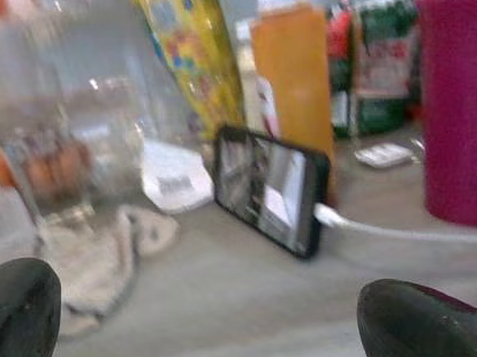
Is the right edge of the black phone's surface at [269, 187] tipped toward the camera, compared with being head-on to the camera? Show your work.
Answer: Normal (right, down, forward): [-0.86, -0.01, -0.51]
Result: Yes.
